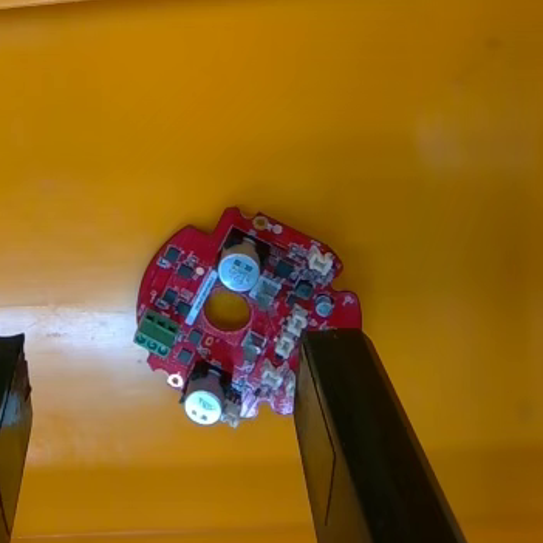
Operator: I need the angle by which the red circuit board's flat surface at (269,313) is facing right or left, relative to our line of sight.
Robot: left by 4°
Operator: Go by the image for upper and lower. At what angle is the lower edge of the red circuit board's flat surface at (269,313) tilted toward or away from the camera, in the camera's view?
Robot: away by 32°
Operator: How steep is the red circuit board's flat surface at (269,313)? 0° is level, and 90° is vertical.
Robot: 10°
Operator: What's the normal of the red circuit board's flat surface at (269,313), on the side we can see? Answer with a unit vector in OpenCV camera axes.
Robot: x=-0.06, y=0.48, z=-0.87
